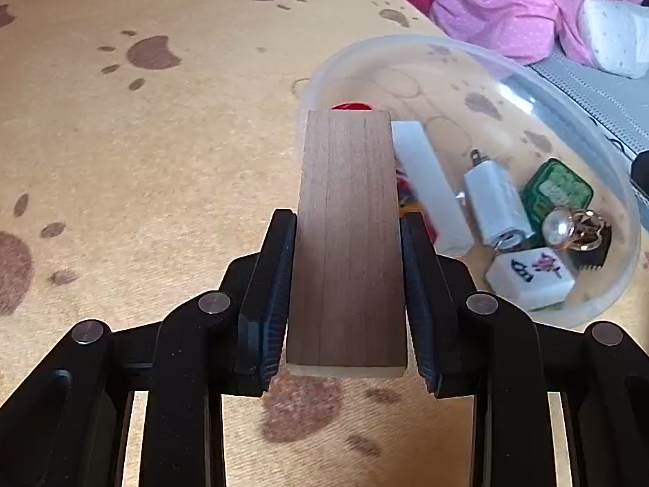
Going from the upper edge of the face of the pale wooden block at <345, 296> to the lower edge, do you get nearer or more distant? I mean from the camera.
Nearer
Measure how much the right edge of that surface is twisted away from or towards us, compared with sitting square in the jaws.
0 degrees
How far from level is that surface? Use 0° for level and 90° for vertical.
14 degrees
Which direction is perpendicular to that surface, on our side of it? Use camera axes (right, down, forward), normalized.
[-0.03, -0.41, -0.91]
